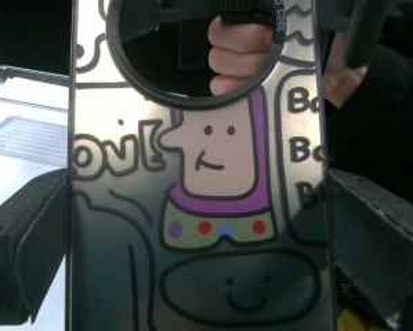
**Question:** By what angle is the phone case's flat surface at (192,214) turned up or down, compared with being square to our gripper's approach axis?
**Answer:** up by 21 degrees

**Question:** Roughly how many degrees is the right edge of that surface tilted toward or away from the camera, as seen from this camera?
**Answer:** away from the camera by 6 degrees

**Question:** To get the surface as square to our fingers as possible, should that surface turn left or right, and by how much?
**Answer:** turn it left by 1 degree

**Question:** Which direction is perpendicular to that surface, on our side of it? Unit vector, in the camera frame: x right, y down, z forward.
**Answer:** [0.15, -0.07, -0.99]

